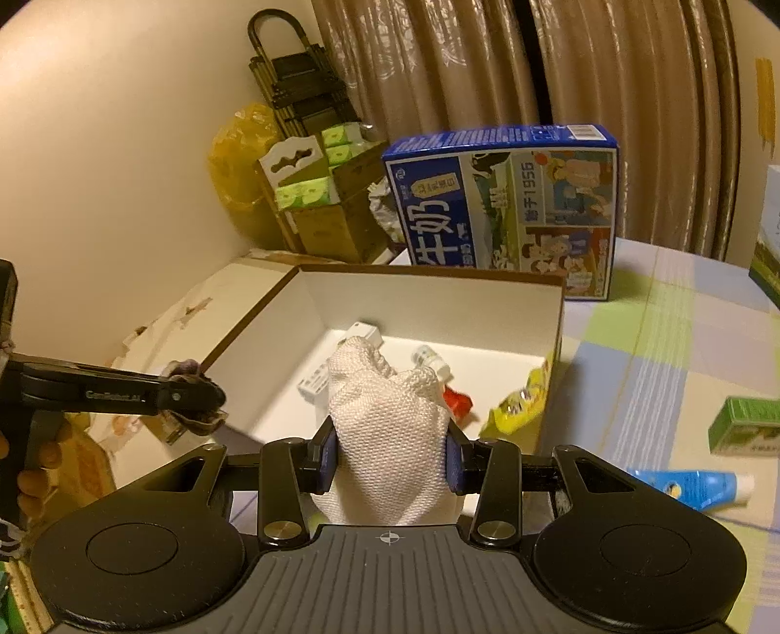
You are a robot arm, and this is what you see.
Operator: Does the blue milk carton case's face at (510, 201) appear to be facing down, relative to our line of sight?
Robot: yes
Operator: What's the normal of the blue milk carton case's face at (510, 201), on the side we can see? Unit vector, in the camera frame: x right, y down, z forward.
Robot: [-0.29, 0.66, -0.70]
